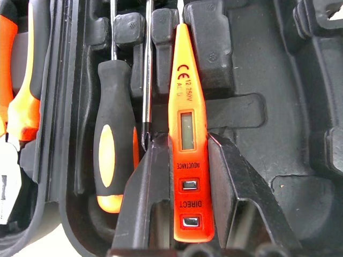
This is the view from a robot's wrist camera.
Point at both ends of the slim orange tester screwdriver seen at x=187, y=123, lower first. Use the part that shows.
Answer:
x=195, y=242 and x=179, y=0
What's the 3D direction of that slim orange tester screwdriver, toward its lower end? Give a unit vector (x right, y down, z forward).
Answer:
[0.04, 0.95, -0.30]
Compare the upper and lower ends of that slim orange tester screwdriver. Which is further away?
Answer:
The upper end
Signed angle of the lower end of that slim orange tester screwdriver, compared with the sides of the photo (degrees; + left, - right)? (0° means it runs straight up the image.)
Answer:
-4
